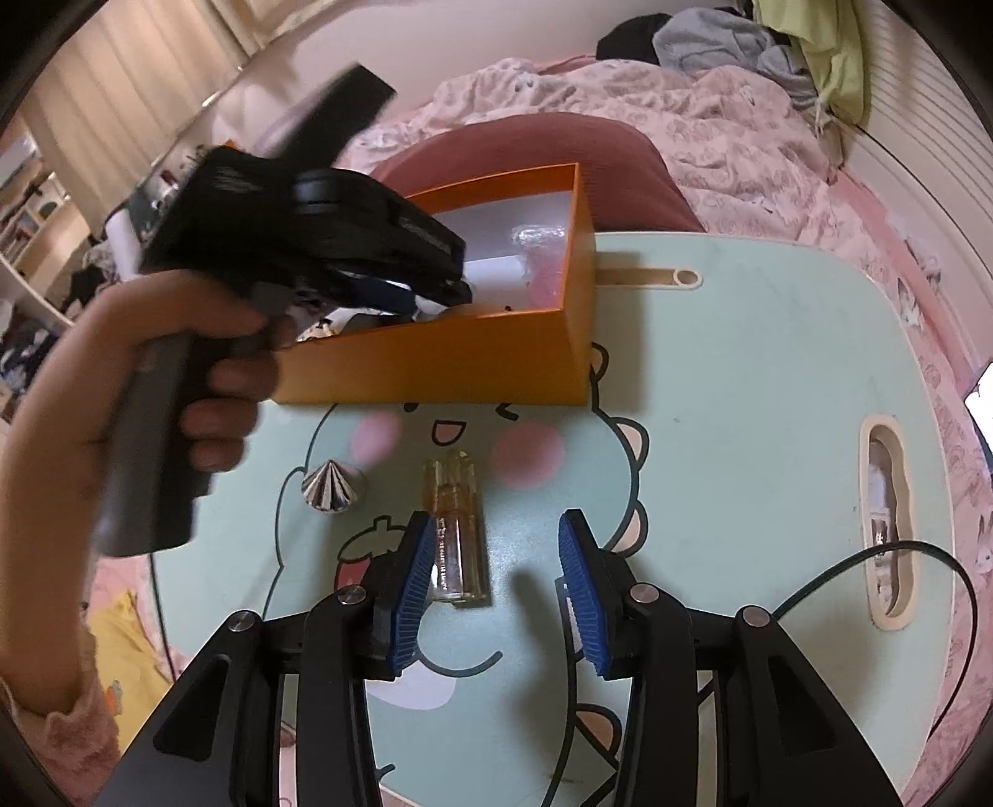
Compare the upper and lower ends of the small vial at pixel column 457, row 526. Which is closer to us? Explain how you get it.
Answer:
Ends: upper column 448, row 449; lower column 466, row 603
Axis, lower to upper (right, down, forward): x=-0.14, y=-0.85, z=0.51
Result: The lower end
